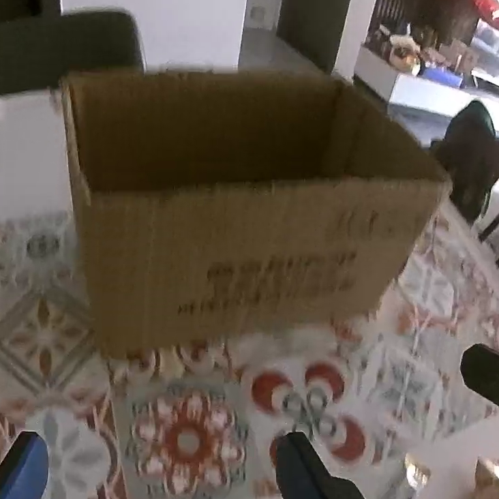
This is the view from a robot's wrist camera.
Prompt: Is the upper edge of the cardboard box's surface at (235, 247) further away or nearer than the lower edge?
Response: Nearer

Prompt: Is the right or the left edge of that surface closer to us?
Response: Left

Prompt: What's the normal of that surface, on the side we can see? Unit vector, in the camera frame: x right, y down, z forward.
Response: [0.32, 0.74, -0.59]

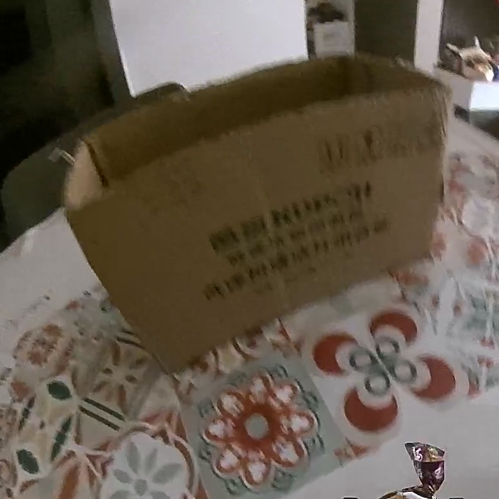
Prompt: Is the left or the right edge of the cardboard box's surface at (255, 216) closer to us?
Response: Left

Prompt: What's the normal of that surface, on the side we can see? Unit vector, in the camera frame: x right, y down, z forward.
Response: [0.30, 0.54, -0.78]

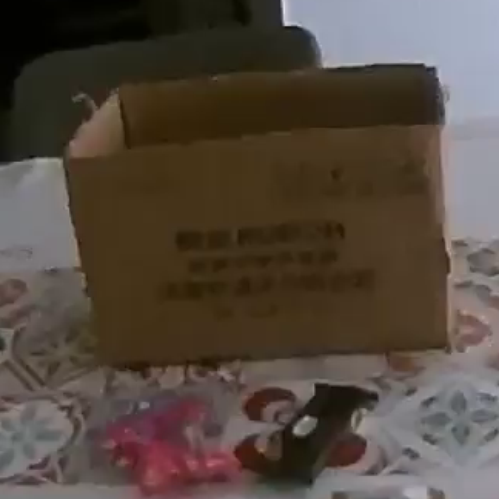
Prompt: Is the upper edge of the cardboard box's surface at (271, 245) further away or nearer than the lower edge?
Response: Nearer

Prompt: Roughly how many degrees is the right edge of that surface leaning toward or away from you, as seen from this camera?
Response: 7° toward

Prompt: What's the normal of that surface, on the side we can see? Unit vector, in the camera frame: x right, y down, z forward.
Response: [-0.12, 0.46, -0.88]

